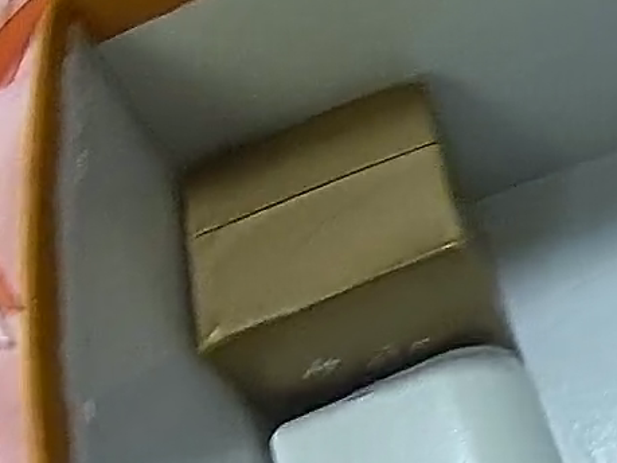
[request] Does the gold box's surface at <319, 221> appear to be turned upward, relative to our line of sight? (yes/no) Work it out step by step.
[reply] Normal (right, down, forward): x=-0.32, y=-0.47, z=-0.82
Result: Yes
